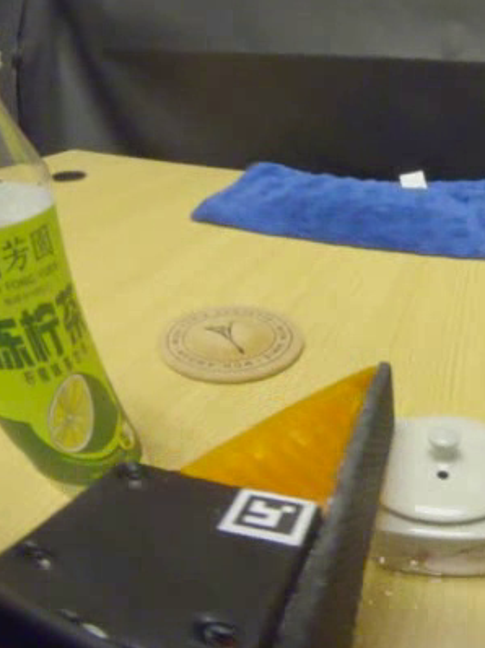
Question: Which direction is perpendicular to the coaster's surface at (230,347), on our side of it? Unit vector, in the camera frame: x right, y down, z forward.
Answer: [-0.10, -0.86, -0.50]

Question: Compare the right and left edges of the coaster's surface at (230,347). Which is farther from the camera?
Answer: left

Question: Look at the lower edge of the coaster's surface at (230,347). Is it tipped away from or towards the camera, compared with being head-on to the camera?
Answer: towards

